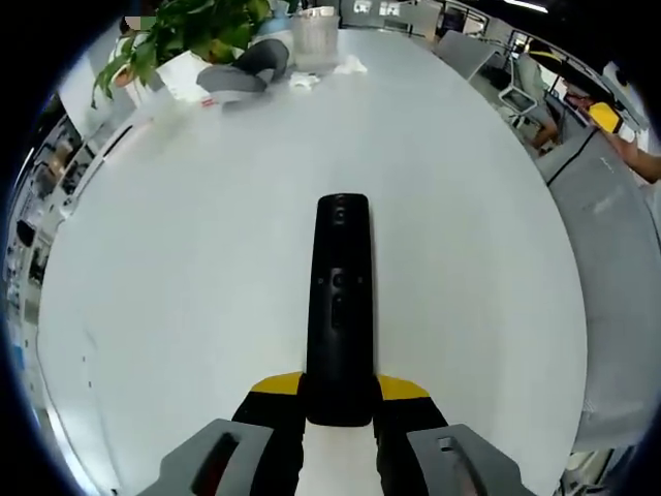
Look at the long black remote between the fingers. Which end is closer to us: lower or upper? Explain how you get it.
Ends: upper (343,194); lower (339,426)
Axis, lower to upper (right, down, forward): x=0.04, y=-0.89, z=0.45
Result: lower
